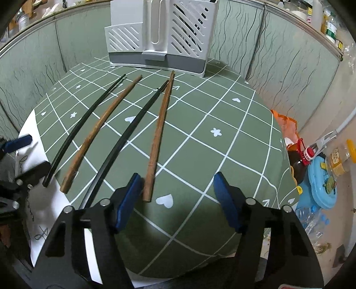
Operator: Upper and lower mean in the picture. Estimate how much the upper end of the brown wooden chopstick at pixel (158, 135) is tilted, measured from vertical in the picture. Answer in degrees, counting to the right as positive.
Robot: 12
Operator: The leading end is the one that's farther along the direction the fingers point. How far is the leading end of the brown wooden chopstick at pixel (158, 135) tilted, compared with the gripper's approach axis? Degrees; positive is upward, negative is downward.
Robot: 40
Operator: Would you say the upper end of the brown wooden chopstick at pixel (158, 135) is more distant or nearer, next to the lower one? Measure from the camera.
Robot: More distant.
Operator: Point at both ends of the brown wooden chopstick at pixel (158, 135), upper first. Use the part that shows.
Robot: (173, 70) and (146, 201)
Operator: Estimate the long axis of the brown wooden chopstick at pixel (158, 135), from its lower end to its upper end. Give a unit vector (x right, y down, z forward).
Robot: (0.08, -0.82, 0.57)
